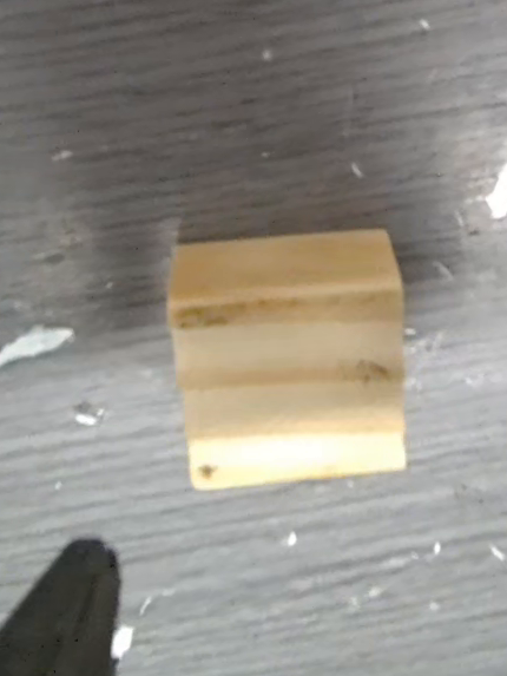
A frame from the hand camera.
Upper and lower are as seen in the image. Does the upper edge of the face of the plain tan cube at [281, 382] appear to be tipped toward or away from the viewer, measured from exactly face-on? toward
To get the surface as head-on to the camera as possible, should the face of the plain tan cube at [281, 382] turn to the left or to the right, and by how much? turn it 3 deg left
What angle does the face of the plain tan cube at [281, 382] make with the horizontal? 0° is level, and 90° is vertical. 3 deg
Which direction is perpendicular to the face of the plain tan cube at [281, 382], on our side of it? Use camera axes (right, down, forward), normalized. (0.01, 0.54, -0.84)
